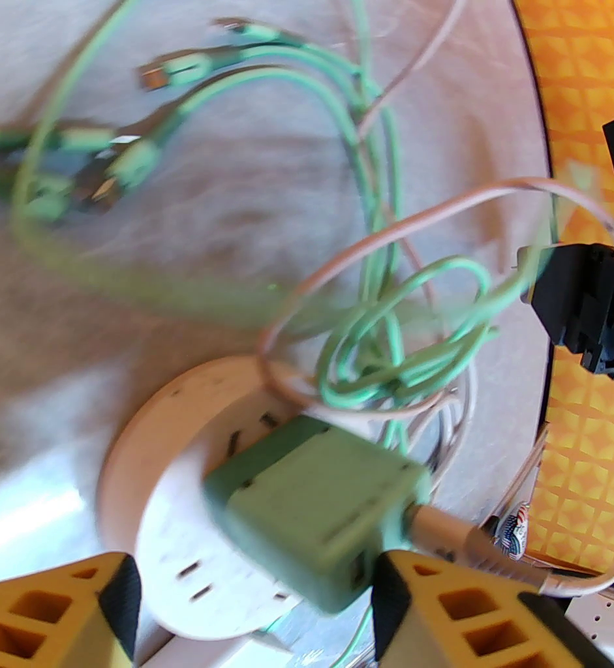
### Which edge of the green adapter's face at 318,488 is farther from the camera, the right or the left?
Left.

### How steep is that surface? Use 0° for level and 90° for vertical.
87 deg.

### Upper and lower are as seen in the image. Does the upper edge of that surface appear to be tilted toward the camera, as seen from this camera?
No.

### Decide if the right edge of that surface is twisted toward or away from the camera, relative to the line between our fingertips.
Toward.

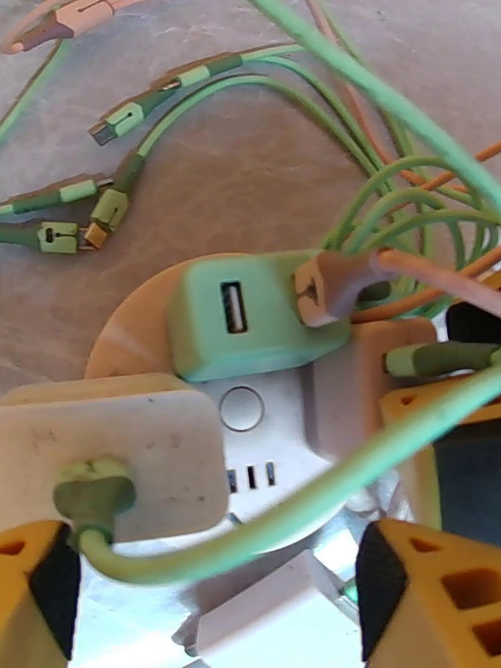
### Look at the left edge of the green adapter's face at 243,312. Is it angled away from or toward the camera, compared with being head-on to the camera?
Toward.

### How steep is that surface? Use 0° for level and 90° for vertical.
2 deg.

